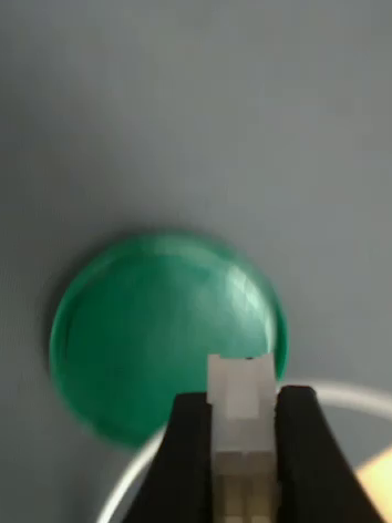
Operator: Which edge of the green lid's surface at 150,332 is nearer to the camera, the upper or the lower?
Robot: Upper.
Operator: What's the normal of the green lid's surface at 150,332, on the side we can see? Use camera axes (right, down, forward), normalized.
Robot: [0.05, 0.26, -0.97]
